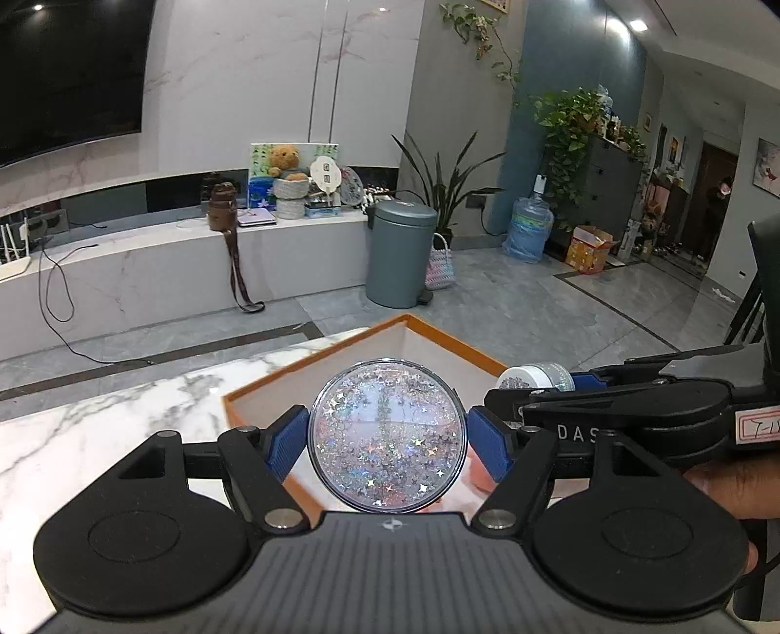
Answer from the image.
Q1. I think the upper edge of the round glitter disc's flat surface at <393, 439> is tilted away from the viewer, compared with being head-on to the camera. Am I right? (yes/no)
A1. Yes.

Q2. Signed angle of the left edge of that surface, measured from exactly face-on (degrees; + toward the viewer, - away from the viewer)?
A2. 3

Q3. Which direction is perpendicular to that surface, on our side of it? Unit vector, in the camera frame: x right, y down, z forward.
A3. [0.04, -0.47, -0.88]

